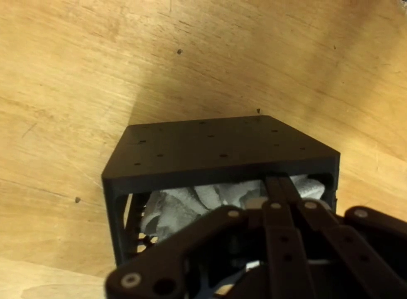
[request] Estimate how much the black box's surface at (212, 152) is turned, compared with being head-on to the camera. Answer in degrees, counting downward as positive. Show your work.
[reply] Normal (right, down, forward): [-0.05, -0.96, -0.29]
Result: -73
